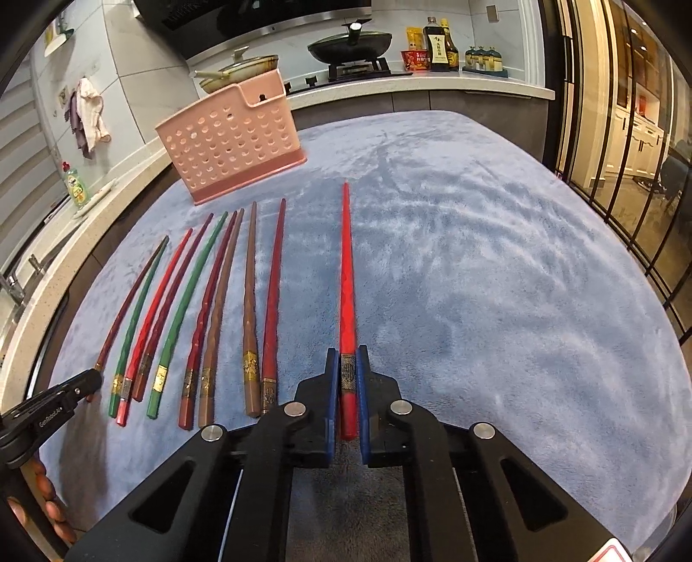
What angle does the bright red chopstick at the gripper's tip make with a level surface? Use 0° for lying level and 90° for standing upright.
4°
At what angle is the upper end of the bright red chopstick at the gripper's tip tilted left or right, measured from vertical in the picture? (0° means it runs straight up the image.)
left by 1°
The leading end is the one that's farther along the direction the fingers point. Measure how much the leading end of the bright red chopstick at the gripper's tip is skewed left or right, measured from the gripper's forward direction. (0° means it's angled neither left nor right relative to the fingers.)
left by 1°
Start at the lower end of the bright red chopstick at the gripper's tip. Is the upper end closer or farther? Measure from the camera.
farther
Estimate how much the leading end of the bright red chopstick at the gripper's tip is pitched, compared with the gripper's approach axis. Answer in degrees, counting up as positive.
30
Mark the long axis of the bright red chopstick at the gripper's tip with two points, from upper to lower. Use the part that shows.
[345, 182] and [349, 440]
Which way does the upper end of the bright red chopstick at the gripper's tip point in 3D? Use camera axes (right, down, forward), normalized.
x=-0.01, y=-0.68, z=0.74
